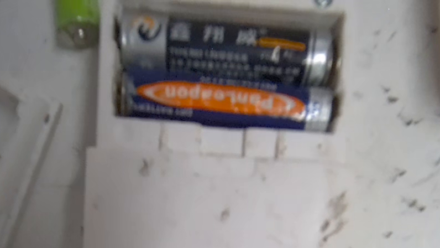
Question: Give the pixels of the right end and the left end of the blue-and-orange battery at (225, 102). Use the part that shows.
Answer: (333, 114) and (119, 91)

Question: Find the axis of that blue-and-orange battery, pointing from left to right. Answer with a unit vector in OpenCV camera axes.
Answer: (0.99, 0.10, -0.01)

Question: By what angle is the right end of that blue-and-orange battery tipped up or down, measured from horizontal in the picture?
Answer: Down by 6°

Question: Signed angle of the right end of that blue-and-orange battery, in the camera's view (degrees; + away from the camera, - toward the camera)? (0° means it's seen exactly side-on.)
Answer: 0

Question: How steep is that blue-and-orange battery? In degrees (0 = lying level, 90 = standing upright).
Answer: 6°

